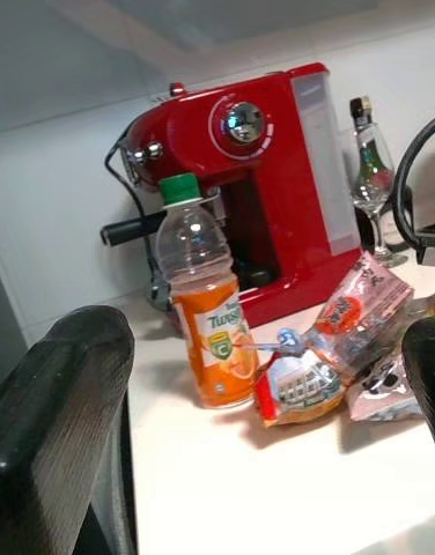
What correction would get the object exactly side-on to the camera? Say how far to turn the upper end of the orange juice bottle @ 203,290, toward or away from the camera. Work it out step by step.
Ends: upper 174,176; lower 232,404
Axis, lower to upper (right, down, forward): (-0.24, -0.97, -0.04)
Result: Turn it away from the camera by 3°.
